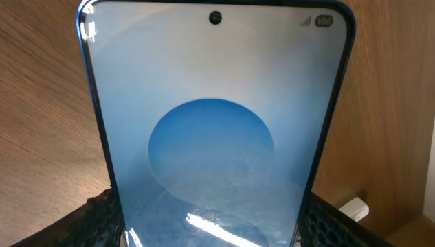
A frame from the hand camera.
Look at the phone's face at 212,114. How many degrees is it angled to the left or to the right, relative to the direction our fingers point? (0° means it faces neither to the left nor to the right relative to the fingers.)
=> Left by 1°
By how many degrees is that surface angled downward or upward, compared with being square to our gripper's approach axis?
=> Up by 1°
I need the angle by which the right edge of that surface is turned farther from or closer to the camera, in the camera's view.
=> Closer by 2°
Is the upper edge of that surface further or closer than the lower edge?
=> Closer
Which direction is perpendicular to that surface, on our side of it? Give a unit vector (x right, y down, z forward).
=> (-0.02, 0.42, -0.91)
